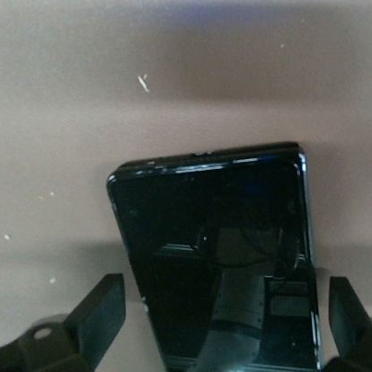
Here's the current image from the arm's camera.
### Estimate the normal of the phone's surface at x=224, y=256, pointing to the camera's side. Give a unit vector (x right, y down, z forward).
x=-0.23, y=0.40, z=-0.89

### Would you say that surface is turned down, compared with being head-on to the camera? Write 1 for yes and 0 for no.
1

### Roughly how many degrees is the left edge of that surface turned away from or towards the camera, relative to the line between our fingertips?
4° away from the camera.

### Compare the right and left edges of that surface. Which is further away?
The left edge.

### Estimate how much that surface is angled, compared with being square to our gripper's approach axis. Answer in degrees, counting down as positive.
12

